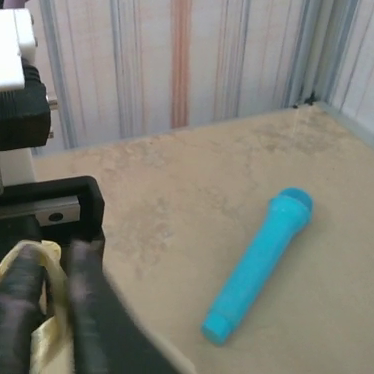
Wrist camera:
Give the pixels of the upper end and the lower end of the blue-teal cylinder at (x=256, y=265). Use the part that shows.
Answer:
(x=304, y=191) and (x=208, y=339)
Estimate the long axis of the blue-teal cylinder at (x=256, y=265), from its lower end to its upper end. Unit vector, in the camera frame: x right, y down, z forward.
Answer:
(0.53, -0.62, 0.59)
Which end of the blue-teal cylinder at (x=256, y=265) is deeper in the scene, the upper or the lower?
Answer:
the upper end
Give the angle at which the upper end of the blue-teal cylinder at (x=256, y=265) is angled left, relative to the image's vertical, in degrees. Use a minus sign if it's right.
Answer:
-33
